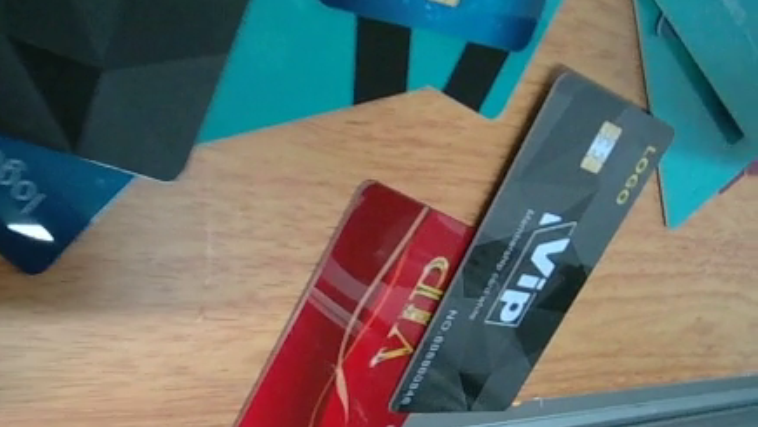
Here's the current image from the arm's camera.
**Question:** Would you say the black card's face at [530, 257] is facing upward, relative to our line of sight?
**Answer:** no

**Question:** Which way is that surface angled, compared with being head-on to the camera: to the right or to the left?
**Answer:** right

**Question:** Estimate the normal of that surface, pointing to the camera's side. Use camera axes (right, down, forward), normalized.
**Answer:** [0.63, 0.38, -0.67]

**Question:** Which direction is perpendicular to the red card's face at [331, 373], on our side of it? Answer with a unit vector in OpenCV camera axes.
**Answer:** [0.63, 0.36, -0.69]

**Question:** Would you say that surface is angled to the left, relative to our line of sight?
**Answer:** no

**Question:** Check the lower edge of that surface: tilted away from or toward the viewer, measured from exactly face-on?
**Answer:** away

